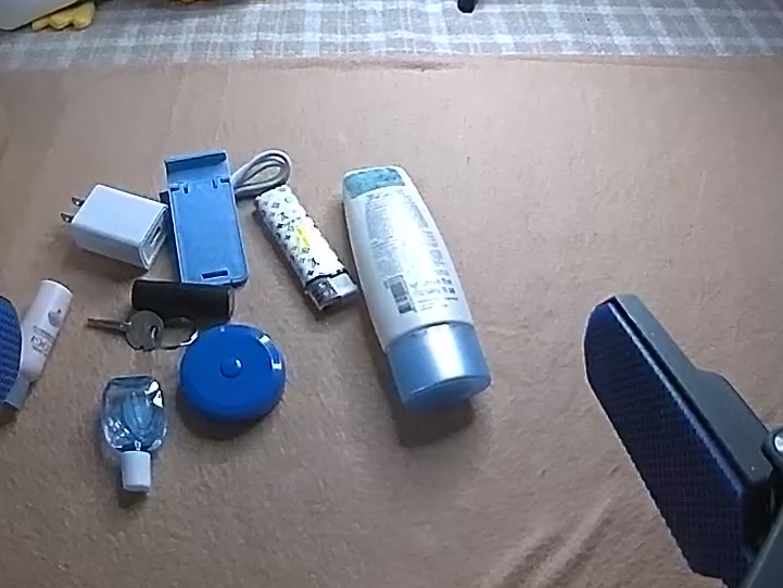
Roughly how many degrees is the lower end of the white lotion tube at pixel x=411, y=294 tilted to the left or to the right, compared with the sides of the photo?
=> To the right by 17°.
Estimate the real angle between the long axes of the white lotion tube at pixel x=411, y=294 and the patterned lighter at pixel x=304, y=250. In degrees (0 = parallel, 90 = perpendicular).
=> 18°.
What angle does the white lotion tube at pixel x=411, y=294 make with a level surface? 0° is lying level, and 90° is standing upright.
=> 1°.
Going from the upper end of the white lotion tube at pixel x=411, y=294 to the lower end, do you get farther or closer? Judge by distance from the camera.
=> Closer.
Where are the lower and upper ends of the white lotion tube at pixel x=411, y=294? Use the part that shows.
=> x=450, y=423 and x=370, y=165
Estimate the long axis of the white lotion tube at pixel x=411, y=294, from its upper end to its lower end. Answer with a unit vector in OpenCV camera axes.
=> x=0.24, y=0.82, z=-0.51
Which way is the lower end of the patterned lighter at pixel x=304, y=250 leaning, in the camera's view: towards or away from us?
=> Towards us.
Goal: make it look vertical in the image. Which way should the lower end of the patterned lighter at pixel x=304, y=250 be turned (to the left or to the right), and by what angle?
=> Turn it to the left by 32°.
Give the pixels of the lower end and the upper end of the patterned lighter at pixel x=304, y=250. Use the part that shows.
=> x=342, y=310 and x=266, y=190
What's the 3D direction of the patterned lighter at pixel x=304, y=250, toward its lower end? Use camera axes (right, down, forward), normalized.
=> x=0.52, y=0.74, z=-0.42
